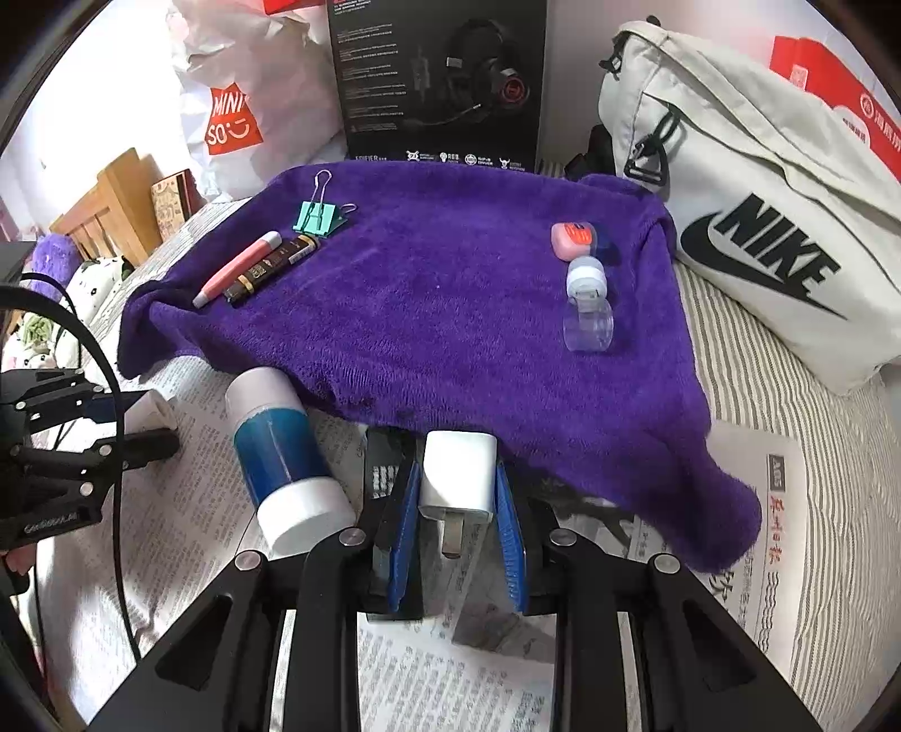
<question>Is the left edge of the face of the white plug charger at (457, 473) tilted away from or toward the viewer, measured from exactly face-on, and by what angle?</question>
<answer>Away from the viewer by 5 degrees</answer>
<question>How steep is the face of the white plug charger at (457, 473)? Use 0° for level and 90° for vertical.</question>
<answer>3 degrees</answer>
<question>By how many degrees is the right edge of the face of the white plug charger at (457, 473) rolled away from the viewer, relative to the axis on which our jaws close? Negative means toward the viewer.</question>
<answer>-5</answer>
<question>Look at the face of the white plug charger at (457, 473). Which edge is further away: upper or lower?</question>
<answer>The upper edge</answer>
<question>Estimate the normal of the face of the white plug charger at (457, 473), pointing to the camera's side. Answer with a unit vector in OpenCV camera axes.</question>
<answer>(-0.11, -0.55, -0.83)</answer>
